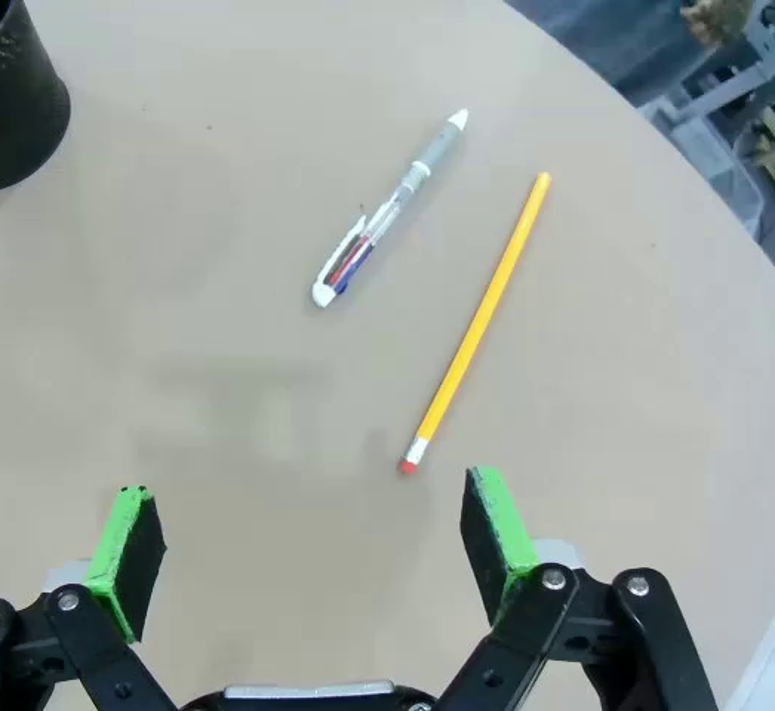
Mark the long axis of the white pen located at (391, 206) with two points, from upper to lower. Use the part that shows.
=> (469, 113) and (313, 301)
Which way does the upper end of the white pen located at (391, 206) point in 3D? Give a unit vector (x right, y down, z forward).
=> [0.59, -0.77, 0.22]
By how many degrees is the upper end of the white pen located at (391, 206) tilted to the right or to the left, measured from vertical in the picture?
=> right by 40°
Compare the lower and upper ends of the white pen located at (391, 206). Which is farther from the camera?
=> upper
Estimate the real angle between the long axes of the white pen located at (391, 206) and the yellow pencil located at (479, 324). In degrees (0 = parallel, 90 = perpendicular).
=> 9°
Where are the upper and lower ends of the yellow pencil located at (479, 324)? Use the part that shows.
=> (546, 172) and (403, 473)
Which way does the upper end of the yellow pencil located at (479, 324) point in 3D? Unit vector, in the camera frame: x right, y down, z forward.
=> [0.46, -0.85, 0.26]
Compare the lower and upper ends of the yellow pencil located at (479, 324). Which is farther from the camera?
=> upper
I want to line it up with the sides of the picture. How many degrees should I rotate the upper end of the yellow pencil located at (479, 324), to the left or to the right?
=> turn it left by 25°
